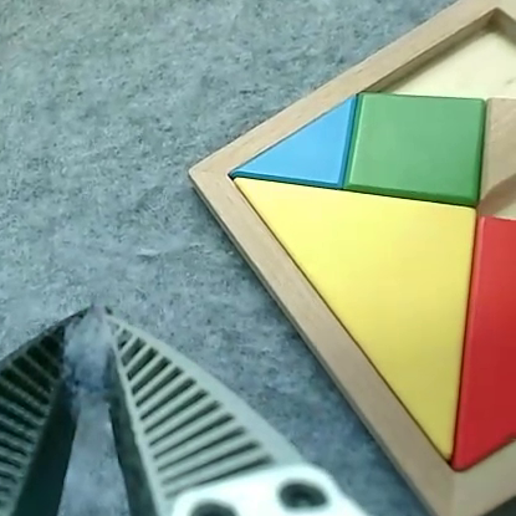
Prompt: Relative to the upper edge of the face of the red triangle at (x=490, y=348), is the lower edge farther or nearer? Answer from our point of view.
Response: Nearer.

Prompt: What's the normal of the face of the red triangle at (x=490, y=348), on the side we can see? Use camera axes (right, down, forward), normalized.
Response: [-0.06, -0.36, -0.93]

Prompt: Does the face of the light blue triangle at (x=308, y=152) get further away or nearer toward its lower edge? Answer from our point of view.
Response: Nearer.

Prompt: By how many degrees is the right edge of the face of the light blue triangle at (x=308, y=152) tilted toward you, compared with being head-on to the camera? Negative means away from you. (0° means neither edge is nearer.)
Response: 1

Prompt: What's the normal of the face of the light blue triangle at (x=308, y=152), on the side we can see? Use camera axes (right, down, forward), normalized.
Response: [-0.08, -0.37, -0.93]

